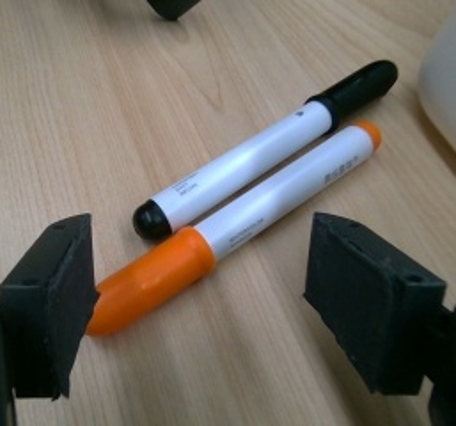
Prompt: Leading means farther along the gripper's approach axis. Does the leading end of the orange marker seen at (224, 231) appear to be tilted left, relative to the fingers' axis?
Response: nope

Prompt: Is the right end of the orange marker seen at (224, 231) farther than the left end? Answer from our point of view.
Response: yep

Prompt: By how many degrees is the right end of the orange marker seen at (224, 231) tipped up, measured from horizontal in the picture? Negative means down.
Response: 34

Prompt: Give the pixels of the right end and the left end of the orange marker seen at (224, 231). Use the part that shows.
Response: (377, 128) and (83, 325)

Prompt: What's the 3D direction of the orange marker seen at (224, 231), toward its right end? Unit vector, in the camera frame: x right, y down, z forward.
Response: (0.76, -0.50, 0.42)

